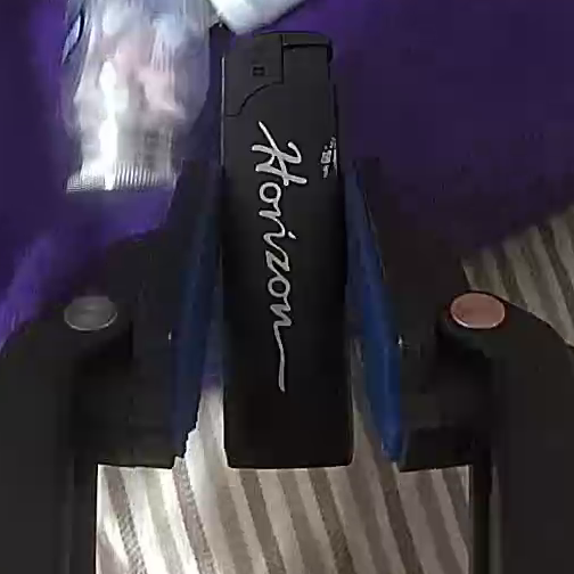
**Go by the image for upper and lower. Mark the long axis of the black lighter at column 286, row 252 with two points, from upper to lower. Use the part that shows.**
column 282, row 33 and column 289, row 468

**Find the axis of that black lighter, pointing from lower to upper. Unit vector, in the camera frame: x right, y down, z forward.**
(-0.02, -1.00, 0.05)

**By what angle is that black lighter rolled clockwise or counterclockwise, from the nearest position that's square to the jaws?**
counterclockwise by 1 degree

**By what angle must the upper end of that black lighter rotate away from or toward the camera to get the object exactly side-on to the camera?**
turn it toward the camera by 6 degrees

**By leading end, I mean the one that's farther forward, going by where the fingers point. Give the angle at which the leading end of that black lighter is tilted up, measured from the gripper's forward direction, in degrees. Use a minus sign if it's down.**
48

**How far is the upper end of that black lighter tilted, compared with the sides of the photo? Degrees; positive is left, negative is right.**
1

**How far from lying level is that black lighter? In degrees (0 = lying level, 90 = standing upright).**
7 degrees

